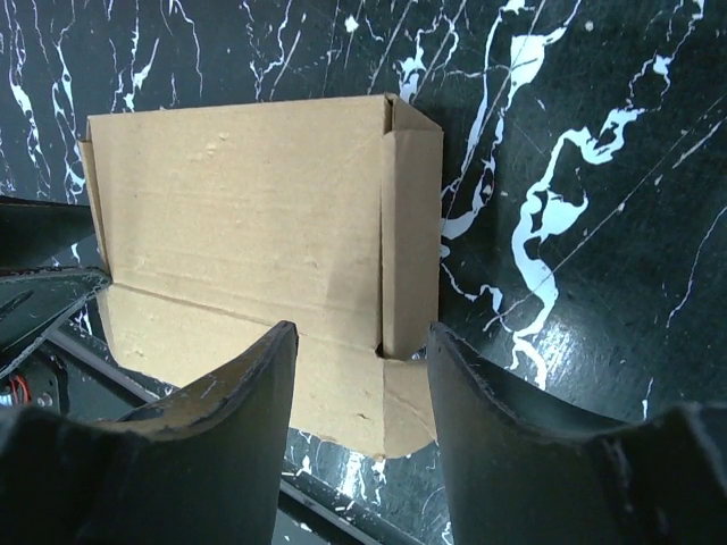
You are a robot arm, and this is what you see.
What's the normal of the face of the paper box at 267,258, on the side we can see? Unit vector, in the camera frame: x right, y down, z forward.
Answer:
x=-0.48, y=0.19, z=-0.86
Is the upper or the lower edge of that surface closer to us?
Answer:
the upper edge
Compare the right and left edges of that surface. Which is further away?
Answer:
the left edge
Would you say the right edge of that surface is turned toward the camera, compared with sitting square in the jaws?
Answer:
yep
